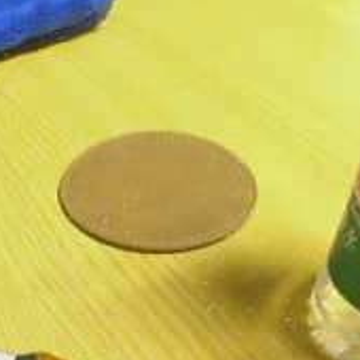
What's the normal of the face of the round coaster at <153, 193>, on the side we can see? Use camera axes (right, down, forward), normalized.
[0.09, -0.77, -0.63]
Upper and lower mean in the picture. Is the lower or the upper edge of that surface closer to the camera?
The lower edge.
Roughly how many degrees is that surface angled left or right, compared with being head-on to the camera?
Right by 6°.
